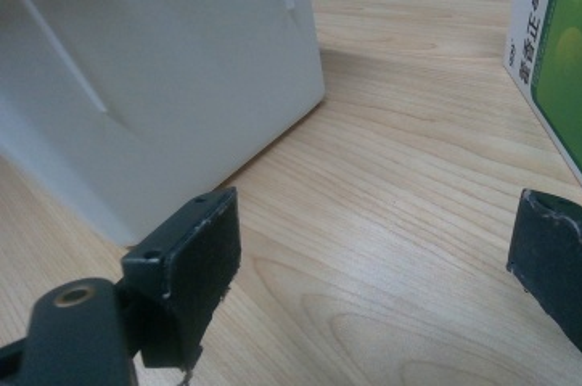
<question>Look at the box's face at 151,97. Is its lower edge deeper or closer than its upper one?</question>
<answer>Deeper.</answer>
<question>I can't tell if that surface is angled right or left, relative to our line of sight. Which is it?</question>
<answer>Right.</answer>
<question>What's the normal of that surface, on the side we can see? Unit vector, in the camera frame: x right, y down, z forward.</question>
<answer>(0.73, 0.37, -0.57)</answer>
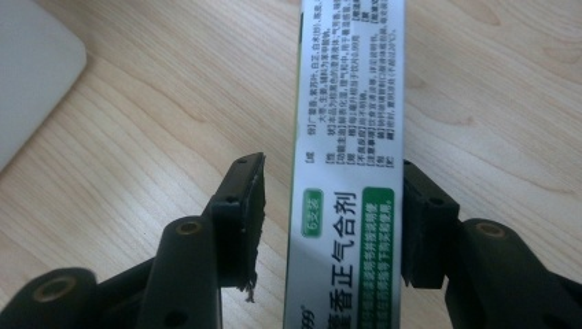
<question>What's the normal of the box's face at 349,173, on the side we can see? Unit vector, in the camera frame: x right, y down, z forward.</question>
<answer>(-0.02, -0.11, -0.99)</answer>
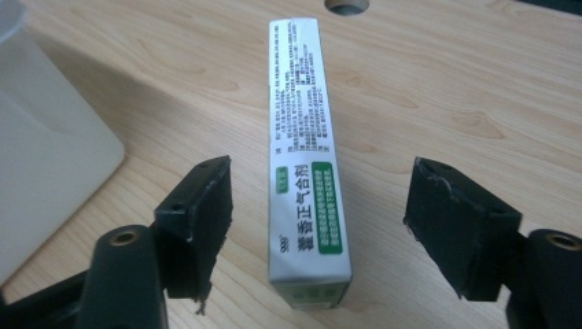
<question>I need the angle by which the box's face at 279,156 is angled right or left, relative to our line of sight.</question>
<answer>6 deg left.</answer>
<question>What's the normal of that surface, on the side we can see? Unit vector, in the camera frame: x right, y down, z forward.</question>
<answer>(-0.05, -0.51, -0.86)</answer>
